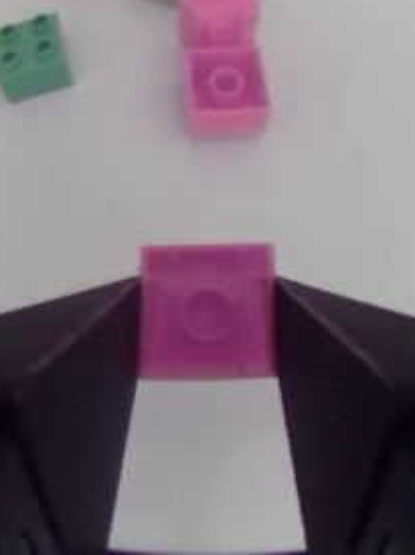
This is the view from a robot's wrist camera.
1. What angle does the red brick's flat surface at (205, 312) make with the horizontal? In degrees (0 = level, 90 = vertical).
14°
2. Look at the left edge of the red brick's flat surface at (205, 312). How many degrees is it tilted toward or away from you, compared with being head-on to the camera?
2° away from me
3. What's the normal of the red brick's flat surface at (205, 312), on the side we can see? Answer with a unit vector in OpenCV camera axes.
(-0.03, 0.05, -1.00)
